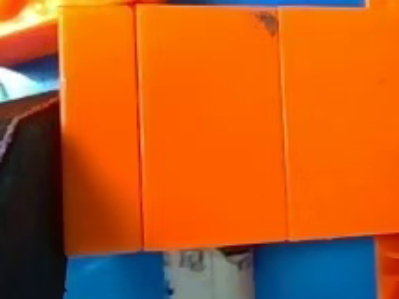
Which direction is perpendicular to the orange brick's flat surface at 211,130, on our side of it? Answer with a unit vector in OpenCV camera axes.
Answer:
(0.08, 0.04, -1.00)
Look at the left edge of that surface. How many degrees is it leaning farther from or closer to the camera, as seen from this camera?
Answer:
closer to the camera by 5°
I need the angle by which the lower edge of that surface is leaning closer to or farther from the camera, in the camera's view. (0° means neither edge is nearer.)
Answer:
farther from the camera by 1°
